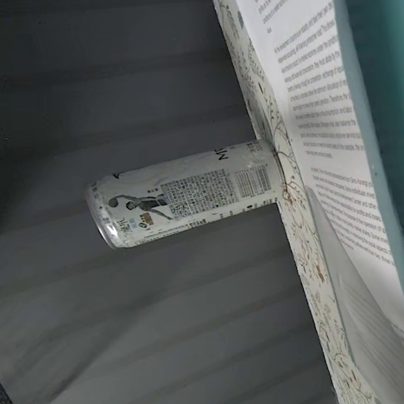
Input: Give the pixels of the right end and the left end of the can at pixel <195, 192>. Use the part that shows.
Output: <279, 168> and <94, 220>
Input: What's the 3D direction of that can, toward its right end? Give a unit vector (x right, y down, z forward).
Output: [0.95, -0.32, 0.01]
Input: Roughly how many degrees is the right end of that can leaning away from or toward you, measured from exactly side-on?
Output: 0°
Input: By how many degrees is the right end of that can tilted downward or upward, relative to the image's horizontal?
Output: up by 15°
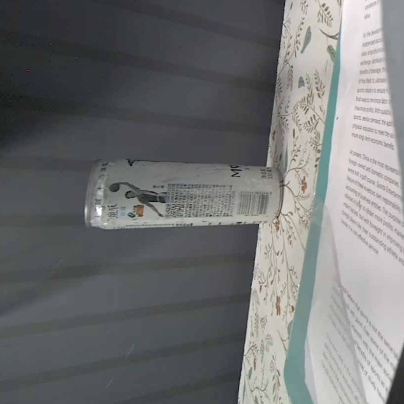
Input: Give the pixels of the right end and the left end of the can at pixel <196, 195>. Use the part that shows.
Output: <281, 196> and <86, 193>
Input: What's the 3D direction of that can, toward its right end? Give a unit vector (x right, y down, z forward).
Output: [1.00, 0.05, 0.06]
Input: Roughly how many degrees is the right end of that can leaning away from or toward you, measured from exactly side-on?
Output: away by 3°
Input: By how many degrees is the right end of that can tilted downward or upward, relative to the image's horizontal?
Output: down by 1°
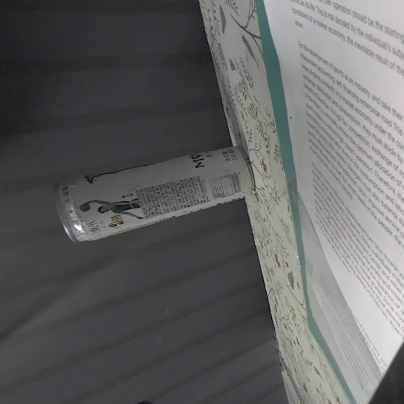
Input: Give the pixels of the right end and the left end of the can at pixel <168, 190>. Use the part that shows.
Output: <250, 167> and <60, 219>
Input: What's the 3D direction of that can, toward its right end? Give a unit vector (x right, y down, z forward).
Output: [0.95, -0.31, 0.04]
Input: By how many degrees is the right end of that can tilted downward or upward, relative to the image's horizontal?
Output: up by 15°
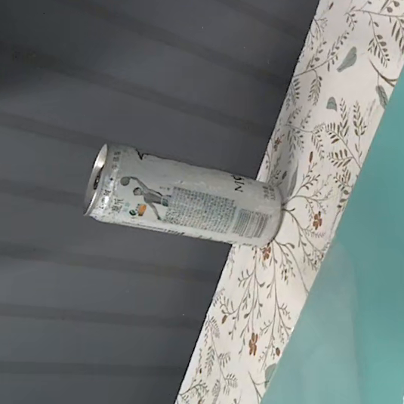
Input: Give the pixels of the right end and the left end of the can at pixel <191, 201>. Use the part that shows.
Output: <280, 220> and <89, 179>
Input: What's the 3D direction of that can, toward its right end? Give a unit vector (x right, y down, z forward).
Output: [0.94, 0.23, 0.27]
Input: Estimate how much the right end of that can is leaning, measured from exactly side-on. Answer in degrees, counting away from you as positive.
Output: 15
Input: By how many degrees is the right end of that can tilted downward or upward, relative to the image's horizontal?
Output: down by 12°
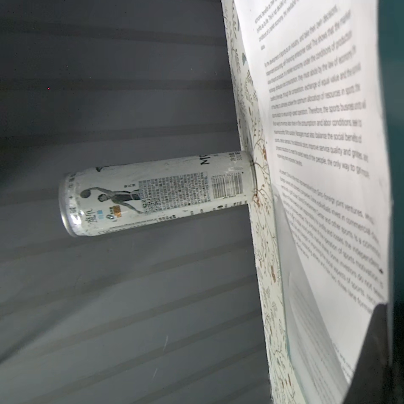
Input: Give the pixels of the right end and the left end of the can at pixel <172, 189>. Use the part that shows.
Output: <254, 175> and <60, 210>
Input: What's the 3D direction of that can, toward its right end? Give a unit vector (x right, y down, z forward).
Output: [0.98, -0.19, 0.01]
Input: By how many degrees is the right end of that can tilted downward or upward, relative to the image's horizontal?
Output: up by 10°
